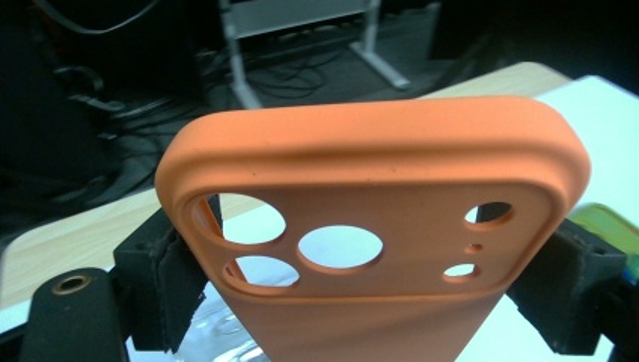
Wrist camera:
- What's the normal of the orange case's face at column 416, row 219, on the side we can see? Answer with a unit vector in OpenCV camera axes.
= x=-0.03, y=0.68, z=-0.73
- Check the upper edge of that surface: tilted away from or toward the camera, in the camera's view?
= toward
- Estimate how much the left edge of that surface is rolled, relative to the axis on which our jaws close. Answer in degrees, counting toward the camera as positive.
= -2
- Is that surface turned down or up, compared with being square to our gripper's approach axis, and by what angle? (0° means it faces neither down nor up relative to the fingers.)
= down by 26 degrees
